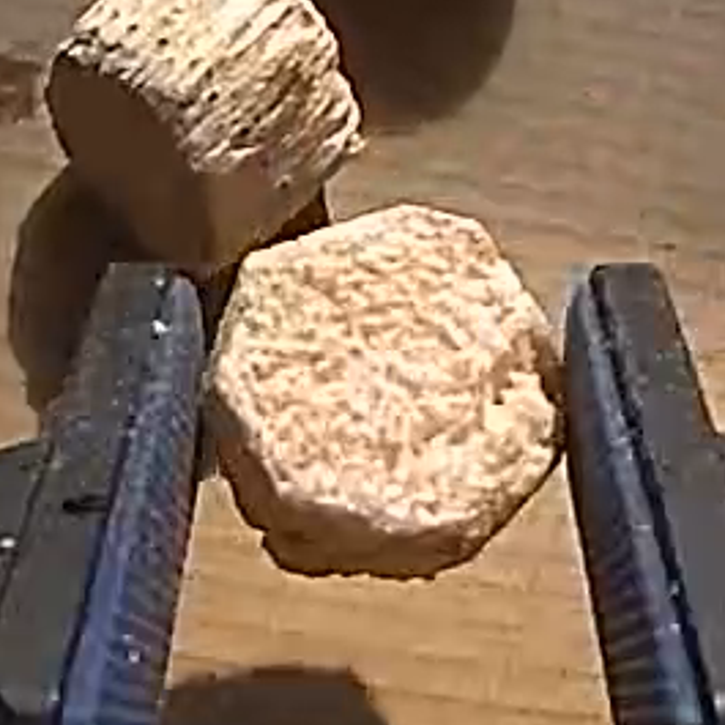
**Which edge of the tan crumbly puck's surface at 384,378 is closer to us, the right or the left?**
the left edge

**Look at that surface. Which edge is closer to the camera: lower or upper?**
the lower edge

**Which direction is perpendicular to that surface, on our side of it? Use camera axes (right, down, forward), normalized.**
[0.15, -0.41, -0.90]

